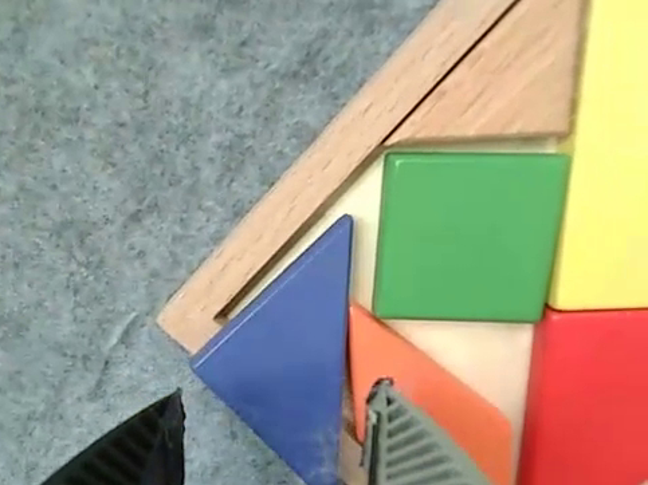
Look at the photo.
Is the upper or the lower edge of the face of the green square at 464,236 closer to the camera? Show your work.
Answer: Normal (right, down, forward): x=0.05, y=0.20, z=-0.98
Result: upper
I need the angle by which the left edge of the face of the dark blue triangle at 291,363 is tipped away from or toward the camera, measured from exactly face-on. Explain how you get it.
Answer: Normal (right, down, forward): x=0.06, y=0.21, z=-0.98
Result: 0 degrees
